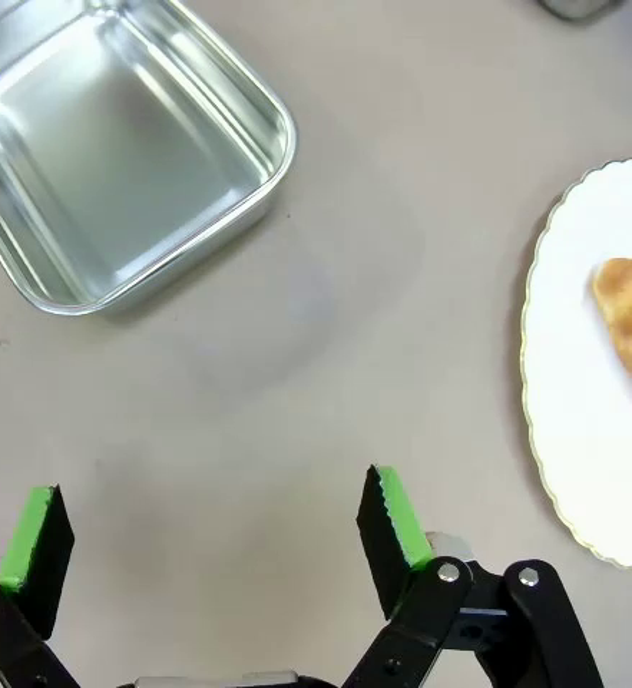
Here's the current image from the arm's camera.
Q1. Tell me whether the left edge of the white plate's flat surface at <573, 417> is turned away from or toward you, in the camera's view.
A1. Toward me

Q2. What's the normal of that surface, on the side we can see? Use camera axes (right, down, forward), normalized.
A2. (0.19, -0.12, -0.97)

